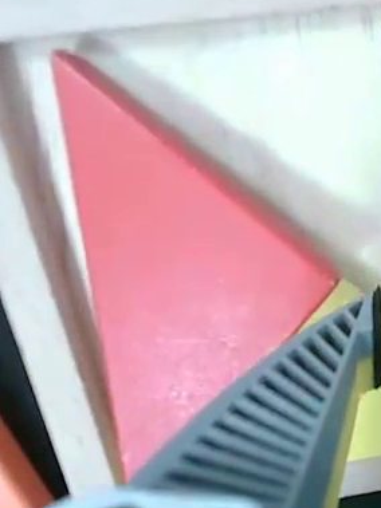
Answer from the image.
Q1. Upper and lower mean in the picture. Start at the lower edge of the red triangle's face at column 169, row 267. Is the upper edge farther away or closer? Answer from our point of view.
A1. Closer.

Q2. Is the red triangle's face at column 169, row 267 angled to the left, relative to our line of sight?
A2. Yep.

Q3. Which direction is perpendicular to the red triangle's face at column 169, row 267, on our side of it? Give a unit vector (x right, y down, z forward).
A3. (-0.22, 0.29, -0.93)

